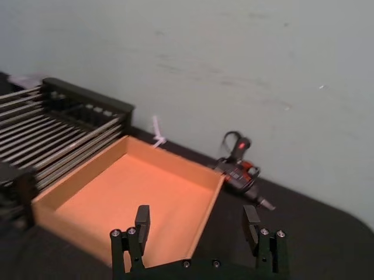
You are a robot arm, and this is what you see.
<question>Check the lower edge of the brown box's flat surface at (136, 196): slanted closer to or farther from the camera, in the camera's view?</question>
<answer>Closer.</answer>
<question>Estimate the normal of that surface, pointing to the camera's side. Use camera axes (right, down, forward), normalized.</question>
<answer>(0.20, -0.84, -0.50)</answer>
